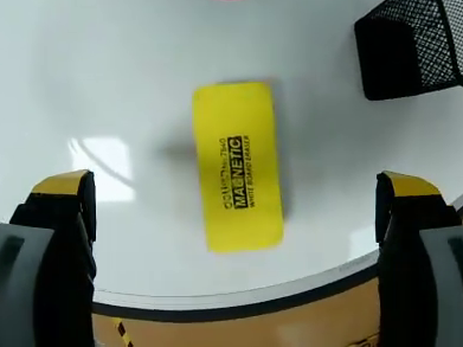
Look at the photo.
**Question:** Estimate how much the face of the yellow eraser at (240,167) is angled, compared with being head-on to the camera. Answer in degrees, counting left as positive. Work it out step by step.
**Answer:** Normal (right, down, forward): [0.05, 0.17, -0.98]
Result: -5

